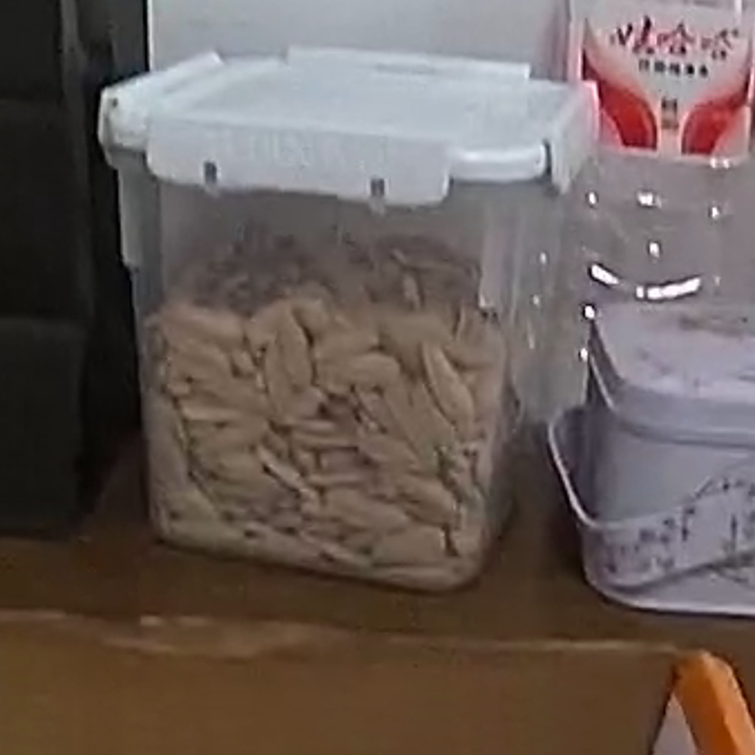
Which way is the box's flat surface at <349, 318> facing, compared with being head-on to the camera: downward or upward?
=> down
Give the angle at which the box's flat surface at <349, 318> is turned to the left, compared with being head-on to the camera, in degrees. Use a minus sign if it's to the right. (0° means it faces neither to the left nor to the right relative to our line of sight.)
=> 14
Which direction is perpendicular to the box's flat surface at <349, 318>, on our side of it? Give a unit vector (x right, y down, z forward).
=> x=-0.22, y=0.34, z=-0.91
